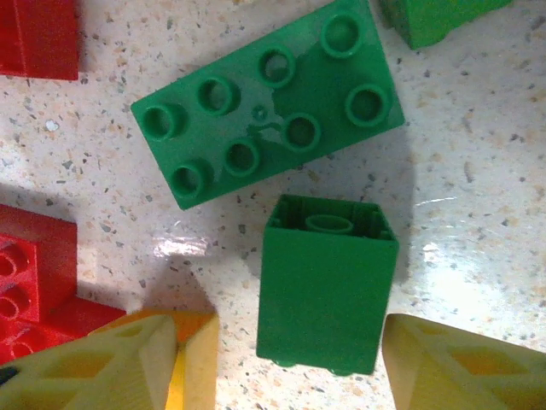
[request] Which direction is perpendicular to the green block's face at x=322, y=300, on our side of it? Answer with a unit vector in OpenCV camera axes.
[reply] [-0.17, 0.30, -0.94]
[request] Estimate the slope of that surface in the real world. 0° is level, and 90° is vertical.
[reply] 1 degree
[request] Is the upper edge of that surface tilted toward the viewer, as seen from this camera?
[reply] Yes
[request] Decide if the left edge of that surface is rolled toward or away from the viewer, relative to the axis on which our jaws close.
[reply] Away
